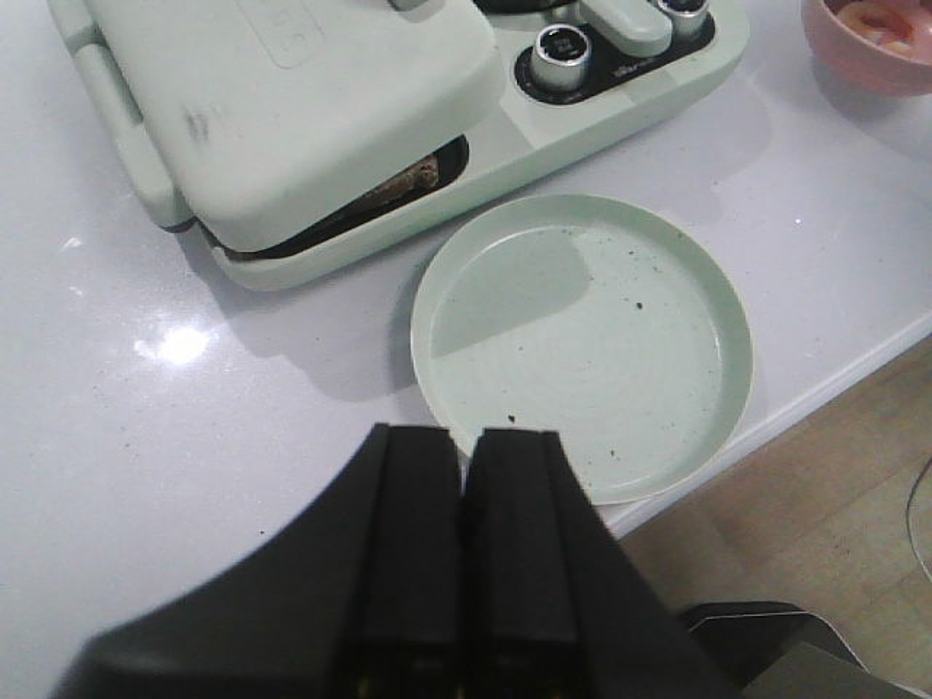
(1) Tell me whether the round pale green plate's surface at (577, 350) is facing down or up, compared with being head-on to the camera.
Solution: Up
